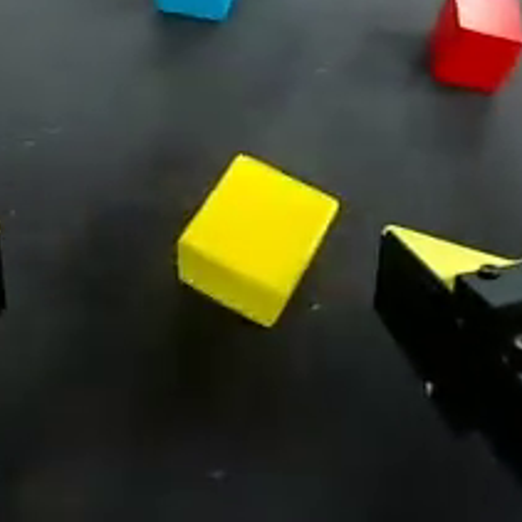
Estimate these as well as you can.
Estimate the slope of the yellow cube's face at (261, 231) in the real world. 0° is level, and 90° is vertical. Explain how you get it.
Normal (right, down, forward): [0.11, -0.31, -0.95]
Up: [0.13, -0.35, -0.93]
Result: 3 deg.

